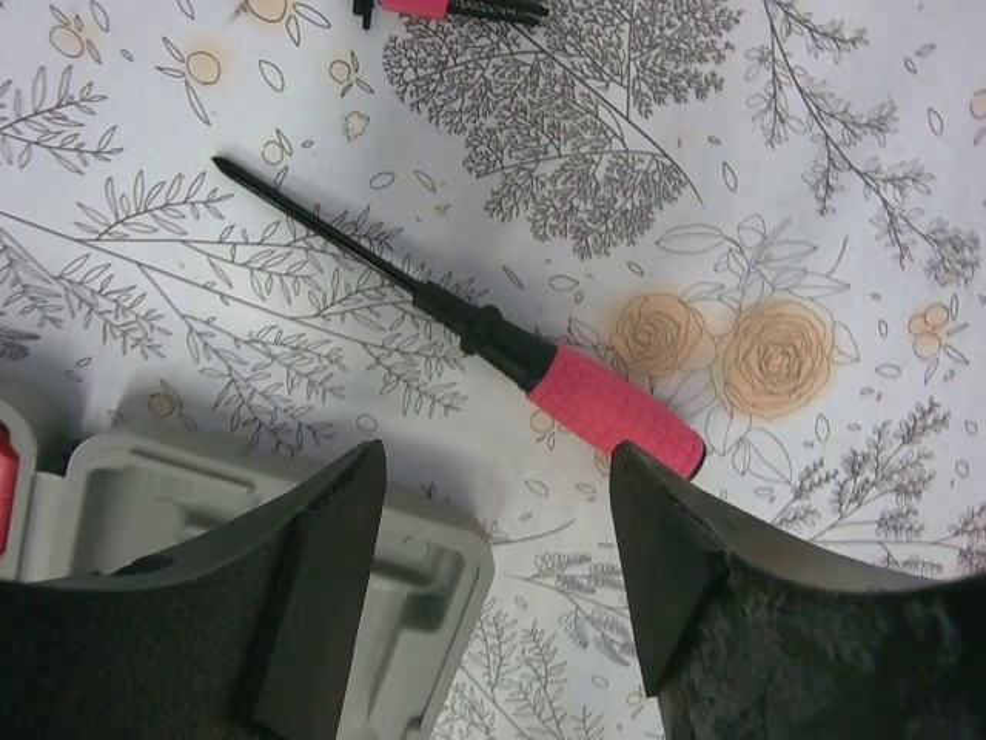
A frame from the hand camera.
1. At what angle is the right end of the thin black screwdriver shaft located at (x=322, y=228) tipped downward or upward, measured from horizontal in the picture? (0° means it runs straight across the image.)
Downward by 32°
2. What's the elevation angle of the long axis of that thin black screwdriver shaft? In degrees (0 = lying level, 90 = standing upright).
0°
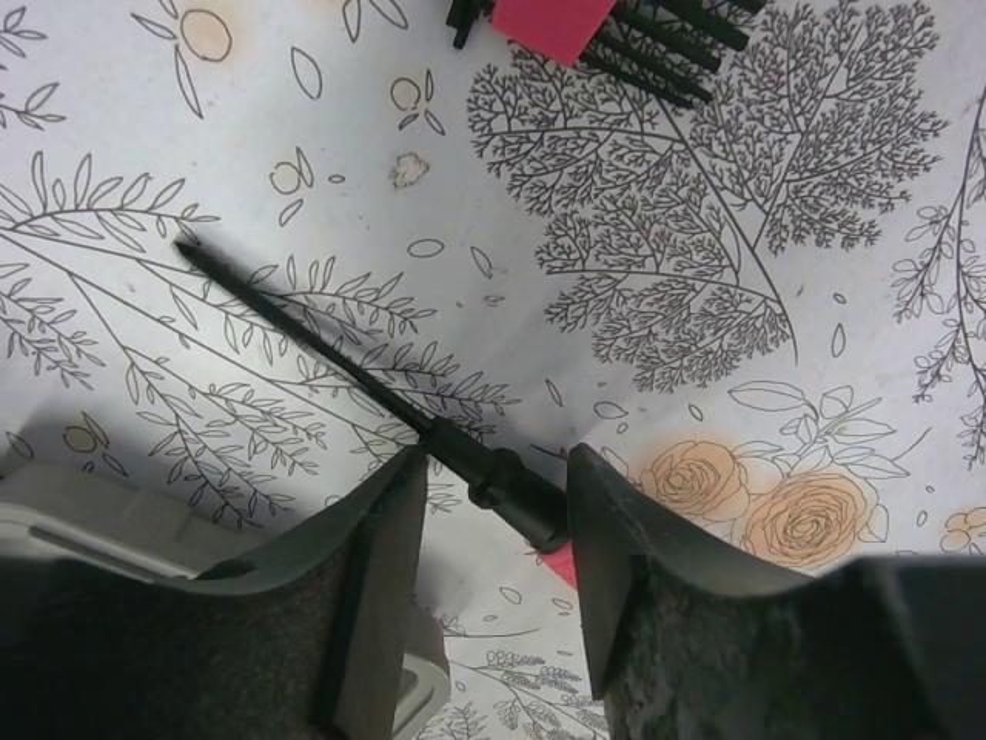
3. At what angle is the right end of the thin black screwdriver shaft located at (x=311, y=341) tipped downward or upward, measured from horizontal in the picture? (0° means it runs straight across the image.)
Downward by 36°
